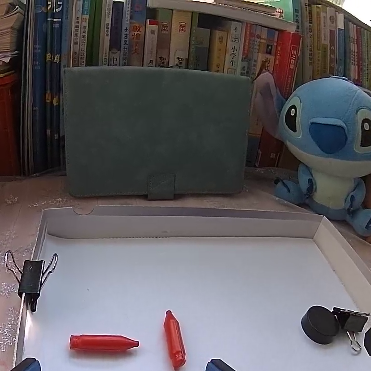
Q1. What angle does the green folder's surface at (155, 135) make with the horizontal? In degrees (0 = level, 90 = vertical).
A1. 76 degrees

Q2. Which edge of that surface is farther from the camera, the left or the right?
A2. right

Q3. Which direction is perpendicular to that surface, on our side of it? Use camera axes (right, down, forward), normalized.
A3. (0.29, 0.25, -0.92)

